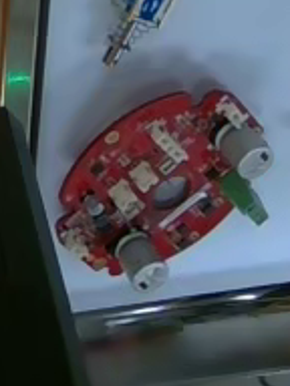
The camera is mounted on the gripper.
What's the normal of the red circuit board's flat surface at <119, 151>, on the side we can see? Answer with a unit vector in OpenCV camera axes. (0.48, 0.70, -0.53)
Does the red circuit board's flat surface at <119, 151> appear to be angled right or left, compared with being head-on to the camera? right
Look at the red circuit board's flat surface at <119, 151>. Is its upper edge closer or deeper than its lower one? closer
